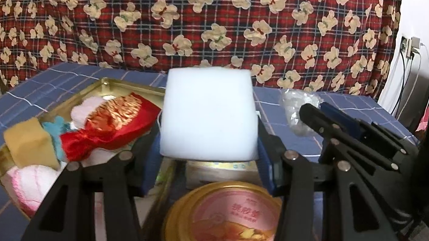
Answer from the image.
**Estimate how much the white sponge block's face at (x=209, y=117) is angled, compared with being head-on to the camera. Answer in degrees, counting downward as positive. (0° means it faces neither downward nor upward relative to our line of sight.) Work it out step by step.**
Normal (right, down, forward): [0.01, -0.29, -0.96]
Result: -17

